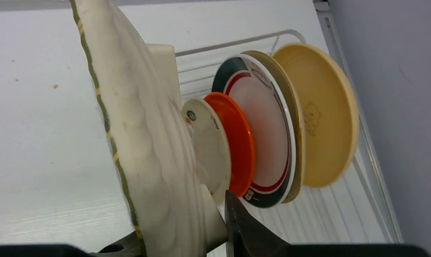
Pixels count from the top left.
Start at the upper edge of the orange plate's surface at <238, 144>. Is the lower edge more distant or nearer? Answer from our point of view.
more distant
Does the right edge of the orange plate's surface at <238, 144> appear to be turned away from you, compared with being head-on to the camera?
no
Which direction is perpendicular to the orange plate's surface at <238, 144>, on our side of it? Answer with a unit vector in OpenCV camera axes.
[-0.82, 0.09, -0.57]
